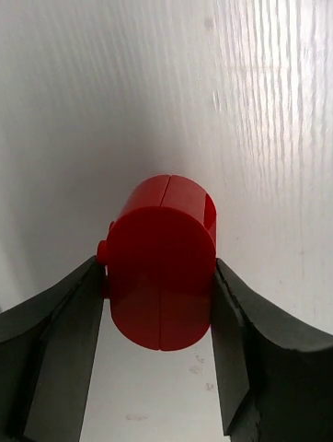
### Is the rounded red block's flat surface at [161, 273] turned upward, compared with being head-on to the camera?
no

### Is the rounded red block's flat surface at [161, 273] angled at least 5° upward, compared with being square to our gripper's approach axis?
yes

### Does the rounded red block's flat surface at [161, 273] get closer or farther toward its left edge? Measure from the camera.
farther

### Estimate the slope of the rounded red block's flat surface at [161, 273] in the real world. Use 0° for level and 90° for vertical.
5°

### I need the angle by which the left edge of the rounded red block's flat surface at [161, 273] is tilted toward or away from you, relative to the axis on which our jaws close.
away by 5°

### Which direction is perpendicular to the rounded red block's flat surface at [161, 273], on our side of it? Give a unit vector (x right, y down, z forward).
x=-0.11, y=0.38, z=-0.92

